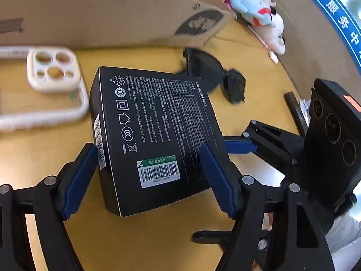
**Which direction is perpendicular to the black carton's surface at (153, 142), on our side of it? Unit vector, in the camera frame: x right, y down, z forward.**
x=0.57, y=-0.28, z=-0.78

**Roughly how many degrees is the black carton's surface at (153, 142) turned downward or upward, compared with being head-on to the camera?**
15° up

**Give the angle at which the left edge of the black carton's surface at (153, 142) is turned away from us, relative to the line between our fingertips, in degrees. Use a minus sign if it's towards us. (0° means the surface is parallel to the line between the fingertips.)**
-24

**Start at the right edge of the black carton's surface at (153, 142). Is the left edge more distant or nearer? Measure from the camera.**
nearer

